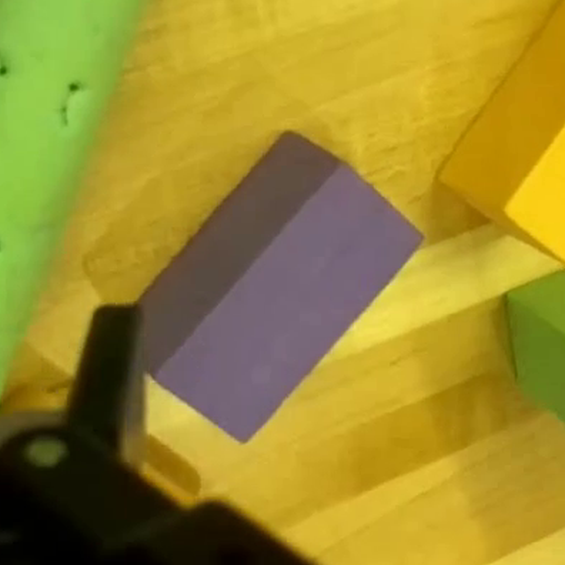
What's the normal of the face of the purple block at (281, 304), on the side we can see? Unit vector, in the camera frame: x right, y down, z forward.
[0.27, 0.31, -0.91]
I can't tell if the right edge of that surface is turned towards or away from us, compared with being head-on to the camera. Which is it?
away from us
